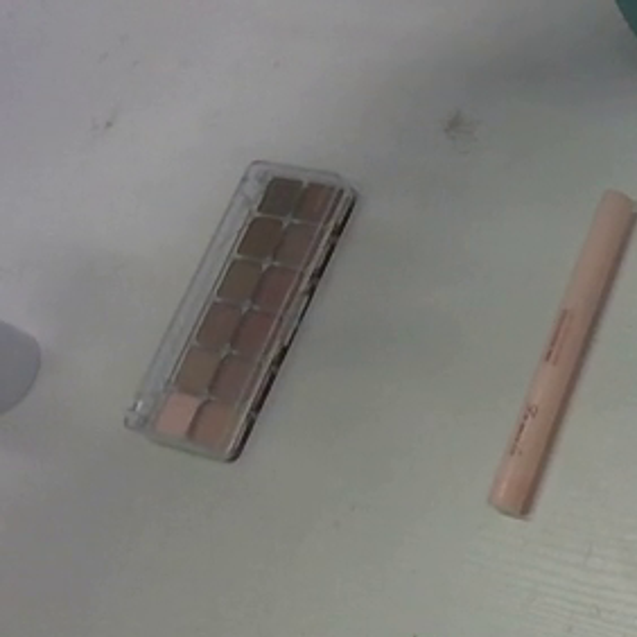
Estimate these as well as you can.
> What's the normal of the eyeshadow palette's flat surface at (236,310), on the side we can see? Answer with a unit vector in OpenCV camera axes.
[-0.55, -0.48, -0.69]
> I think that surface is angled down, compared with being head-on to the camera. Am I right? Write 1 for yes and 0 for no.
0
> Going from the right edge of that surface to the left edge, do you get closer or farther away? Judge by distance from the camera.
Farther away.
